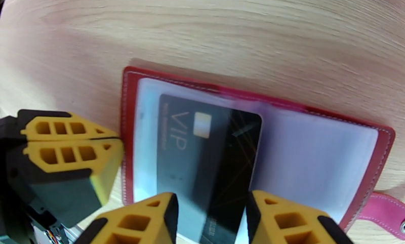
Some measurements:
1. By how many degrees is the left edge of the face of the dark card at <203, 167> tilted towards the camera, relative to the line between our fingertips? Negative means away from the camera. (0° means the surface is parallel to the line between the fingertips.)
-20
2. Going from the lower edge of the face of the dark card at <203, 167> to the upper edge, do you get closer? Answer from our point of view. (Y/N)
Y
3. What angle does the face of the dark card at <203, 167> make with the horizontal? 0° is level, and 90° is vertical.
4°
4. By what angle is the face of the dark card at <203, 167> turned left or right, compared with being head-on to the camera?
24° left
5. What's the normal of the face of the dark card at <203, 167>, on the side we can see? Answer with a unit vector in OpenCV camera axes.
(-0.37, 0.21, -0.90)
